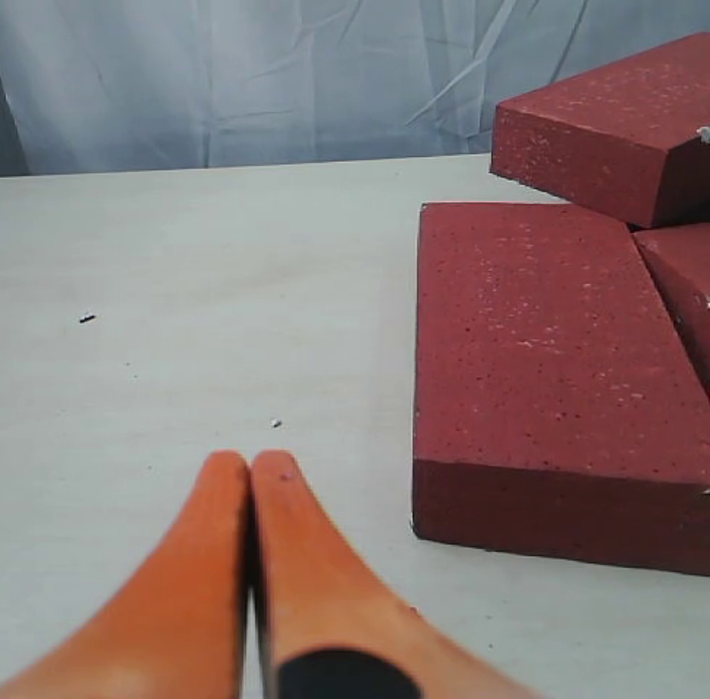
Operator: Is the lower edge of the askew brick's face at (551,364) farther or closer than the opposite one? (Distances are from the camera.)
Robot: closer
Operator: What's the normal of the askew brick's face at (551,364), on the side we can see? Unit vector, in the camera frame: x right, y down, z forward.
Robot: x=0.01, y=-0.80, z=-0.61
